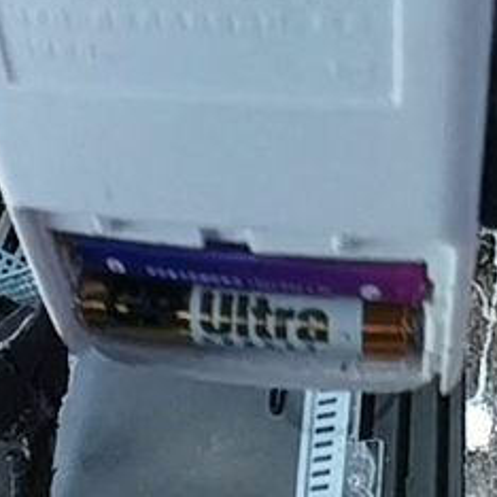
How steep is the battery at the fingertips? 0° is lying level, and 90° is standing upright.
31 degrees.

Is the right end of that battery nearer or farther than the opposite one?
Nearer.

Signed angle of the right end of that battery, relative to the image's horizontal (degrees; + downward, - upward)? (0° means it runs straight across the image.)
4

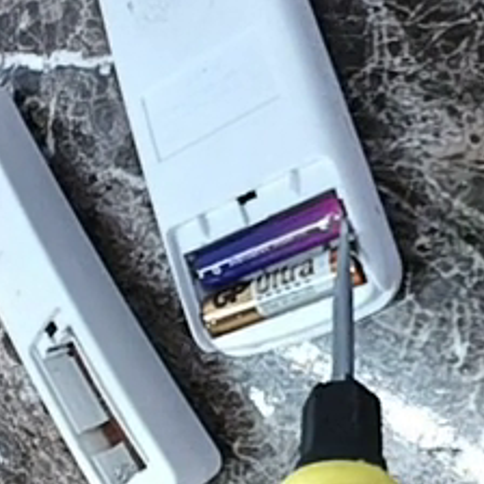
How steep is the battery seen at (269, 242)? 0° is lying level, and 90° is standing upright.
2 degrees.

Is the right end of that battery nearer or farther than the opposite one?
Nearer.

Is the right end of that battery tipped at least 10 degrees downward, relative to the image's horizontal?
No.

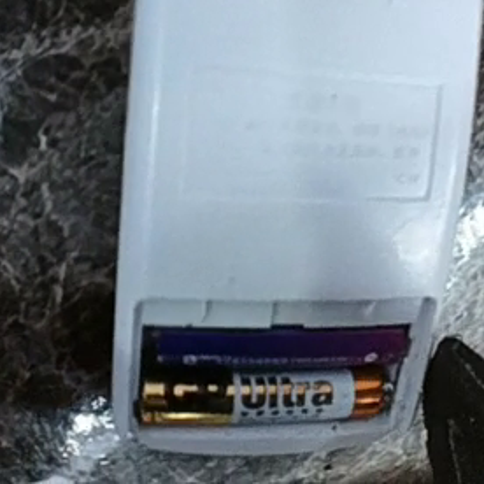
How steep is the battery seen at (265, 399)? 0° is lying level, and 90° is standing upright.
0 degrees.

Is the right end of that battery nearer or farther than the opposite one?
Farther.

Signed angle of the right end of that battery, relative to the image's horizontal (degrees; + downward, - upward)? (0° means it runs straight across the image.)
0

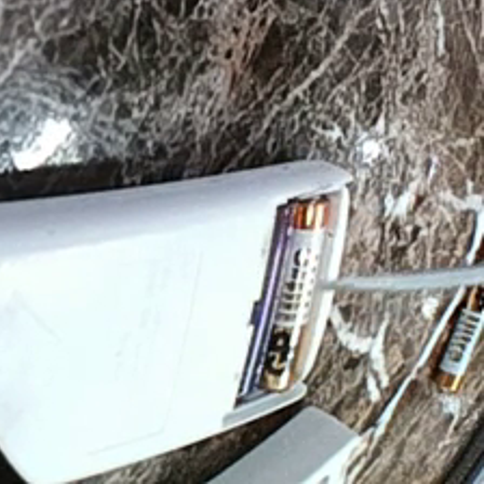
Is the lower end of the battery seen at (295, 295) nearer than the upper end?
No.

